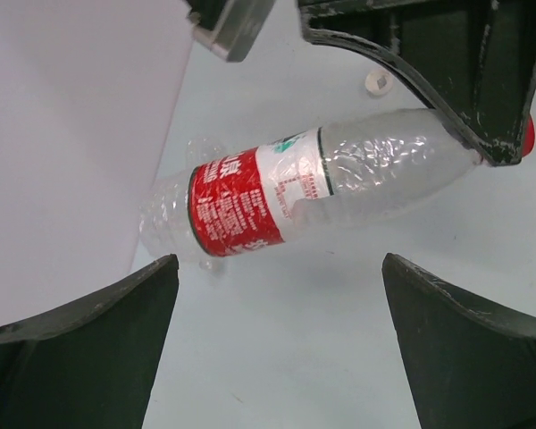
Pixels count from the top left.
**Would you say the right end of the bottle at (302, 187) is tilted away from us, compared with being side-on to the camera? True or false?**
False

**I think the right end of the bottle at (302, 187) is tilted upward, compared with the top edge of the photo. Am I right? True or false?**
True

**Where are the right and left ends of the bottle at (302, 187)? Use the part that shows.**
(476, 135) and (140, 235)

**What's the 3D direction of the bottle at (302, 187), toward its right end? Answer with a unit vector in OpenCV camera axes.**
x=0.93, y=-0.27, z=-0.24

